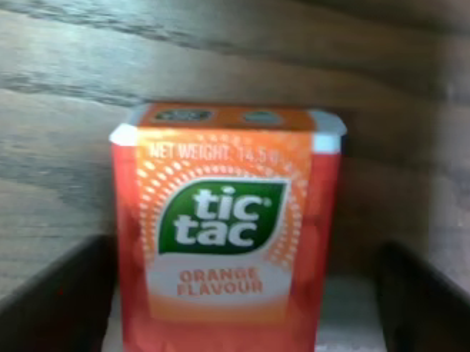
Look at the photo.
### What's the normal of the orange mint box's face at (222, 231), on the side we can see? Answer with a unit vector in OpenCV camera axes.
[0.00, 0.43, -0.90]

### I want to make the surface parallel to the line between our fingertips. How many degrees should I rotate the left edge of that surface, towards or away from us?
turn it 4 degrees away from us

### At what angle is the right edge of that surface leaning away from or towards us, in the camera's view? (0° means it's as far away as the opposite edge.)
1 degree towards us

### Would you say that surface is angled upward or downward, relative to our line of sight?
downward

